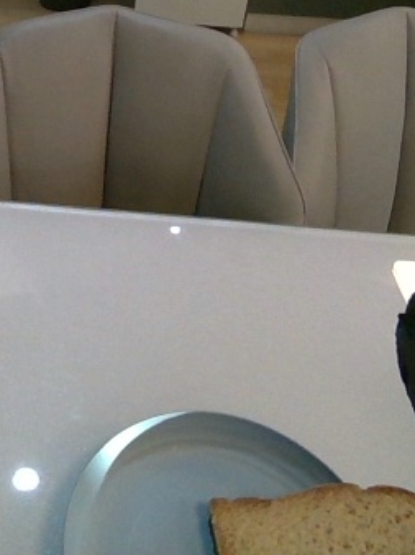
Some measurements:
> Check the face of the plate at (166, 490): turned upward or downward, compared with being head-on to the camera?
up
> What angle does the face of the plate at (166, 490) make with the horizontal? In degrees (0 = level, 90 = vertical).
0°
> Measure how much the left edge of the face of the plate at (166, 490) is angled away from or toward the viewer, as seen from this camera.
7° toward
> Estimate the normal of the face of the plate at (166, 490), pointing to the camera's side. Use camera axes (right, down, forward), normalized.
[0.13, -0.79, -0.60]
